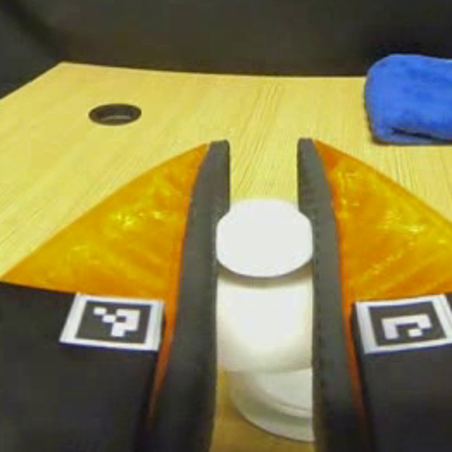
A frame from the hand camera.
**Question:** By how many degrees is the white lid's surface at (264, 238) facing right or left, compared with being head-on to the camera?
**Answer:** Left by 2 deg

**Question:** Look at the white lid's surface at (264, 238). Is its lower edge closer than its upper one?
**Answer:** Yes

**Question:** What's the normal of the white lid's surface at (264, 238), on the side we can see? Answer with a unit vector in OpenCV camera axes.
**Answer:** [-0.06, -0.65, -0.76]

